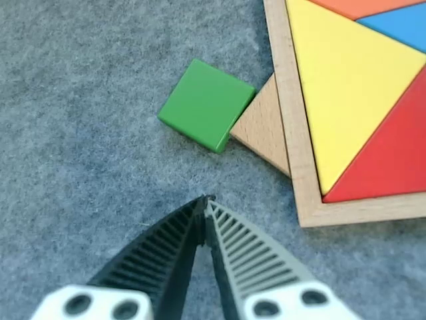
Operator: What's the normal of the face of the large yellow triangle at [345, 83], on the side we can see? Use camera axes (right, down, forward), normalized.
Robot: [-0.30, -0.17, -0.94]
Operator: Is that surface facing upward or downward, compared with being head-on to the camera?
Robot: upward
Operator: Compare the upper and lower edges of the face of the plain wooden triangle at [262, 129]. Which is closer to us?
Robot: the lower edge
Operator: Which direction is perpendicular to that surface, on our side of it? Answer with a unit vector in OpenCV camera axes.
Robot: [-0.22, -0.16, -0.96]
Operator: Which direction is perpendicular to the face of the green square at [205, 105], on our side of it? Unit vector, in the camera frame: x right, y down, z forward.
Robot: [-0.23, -0.16, -0.96]
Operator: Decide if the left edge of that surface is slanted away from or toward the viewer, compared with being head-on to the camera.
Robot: away from the viewer
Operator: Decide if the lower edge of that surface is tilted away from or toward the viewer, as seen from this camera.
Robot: toward the viewer
